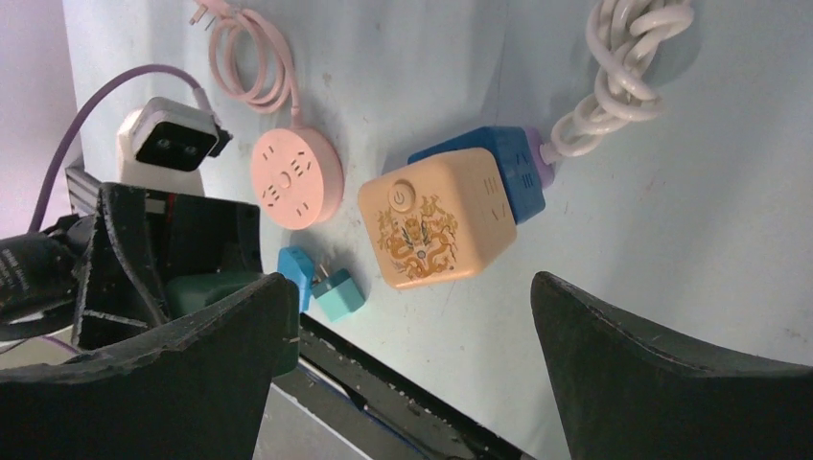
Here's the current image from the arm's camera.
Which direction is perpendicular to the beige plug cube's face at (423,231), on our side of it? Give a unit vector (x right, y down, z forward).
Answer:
(-0.52, 0.18, -0.84)
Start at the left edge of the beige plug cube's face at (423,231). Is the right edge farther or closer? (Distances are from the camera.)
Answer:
Closer
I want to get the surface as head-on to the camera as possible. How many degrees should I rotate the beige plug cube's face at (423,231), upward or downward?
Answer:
Turn it up by 12 degrees
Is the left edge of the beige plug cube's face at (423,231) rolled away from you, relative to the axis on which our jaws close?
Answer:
Yes
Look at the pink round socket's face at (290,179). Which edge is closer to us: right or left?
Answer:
Right
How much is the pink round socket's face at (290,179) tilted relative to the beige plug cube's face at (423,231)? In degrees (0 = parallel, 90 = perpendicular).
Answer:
5 degrees
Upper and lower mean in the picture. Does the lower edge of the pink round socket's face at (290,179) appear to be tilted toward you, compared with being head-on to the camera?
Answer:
No
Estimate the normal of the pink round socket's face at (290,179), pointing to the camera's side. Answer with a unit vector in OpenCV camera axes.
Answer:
(-0.52, 0.27, -0.81)
